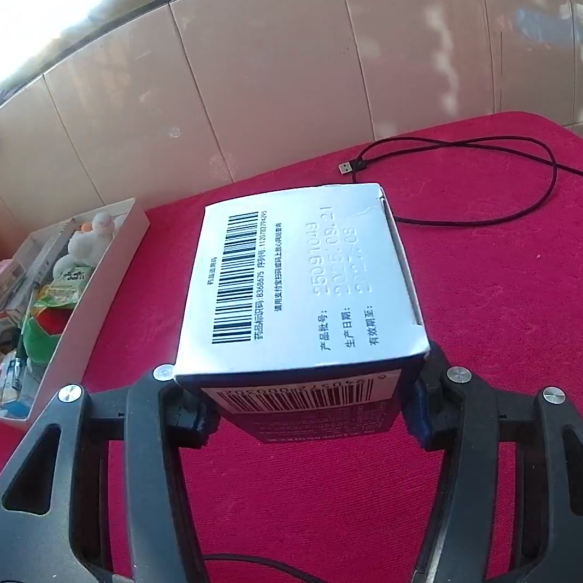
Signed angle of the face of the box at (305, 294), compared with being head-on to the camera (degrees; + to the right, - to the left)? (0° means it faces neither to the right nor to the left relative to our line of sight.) -10
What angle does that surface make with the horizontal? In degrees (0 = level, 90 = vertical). 11 deg
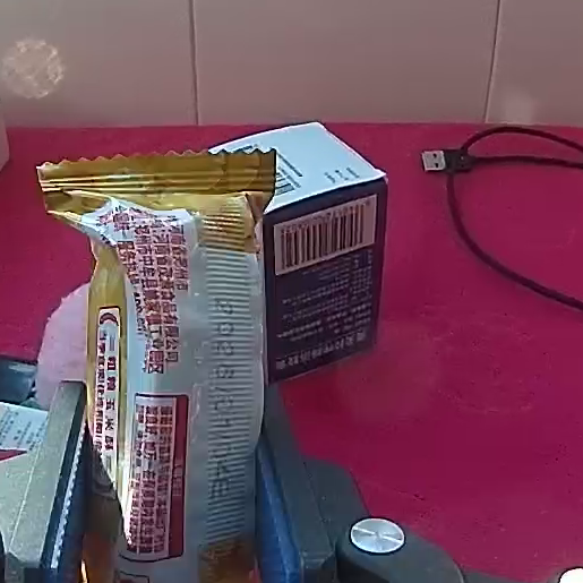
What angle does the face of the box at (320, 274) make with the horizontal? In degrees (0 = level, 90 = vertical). 89 deg
